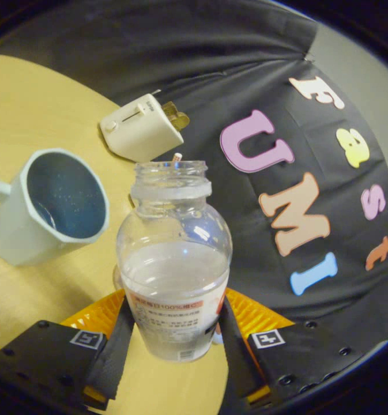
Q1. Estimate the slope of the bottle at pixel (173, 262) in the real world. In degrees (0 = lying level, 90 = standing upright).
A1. 25°

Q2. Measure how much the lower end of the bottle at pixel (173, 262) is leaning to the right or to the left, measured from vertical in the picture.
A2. 0°

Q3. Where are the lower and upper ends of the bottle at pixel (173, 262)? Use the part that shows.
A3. (175, 361) and (173, 160)

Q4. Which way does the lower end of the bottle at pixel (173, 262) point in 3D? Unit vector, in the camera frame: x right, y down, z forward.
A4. (0.00, 1.00, 0.00)

